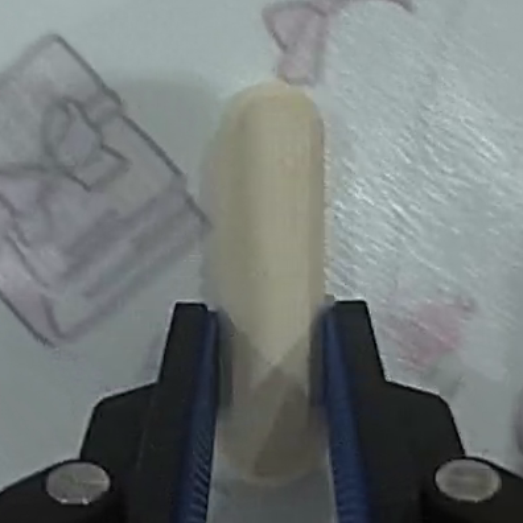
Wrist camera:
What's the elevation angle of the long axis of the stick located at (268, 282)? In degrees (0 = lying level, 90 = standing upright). 0°
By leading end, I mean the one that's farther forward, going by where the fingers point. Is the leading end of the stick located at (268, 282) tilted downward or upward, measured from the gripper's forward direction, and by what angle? 68° up
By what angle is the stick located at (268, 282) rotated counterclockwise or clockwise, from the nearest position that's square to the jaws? 1° CCW
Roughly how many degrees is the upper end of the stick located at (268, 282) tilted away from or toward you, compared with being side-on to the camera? 6° toward
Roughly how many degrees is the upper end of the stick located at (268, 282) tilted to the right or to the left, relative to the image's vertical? 0°
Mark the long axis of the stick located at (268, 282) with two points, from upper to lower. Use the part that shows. (266, 81) and (269, 482)
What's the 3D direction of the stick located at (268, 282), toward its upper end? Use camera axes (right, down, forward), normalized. x=-0.01, y=-1.00, z=-0.07
